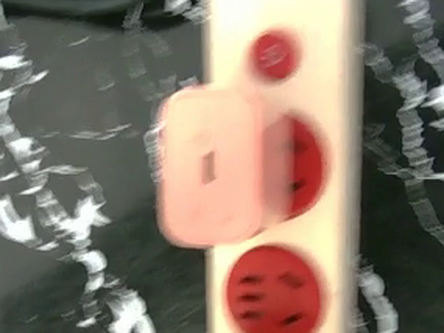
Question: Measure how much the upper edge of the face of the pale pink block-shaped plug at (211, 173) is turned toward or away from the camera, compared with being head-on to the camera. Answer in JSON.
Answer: {"direction": "toward", "degrees": 2}

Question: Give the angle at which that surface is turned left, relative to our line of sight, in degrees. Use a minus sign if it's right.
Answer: 17

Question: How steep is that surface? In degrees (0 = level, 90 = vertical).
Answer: 3°

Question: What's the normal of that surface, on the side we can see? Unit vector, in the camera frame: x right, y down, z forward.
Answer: [-0.28, 0.03, -0.96]

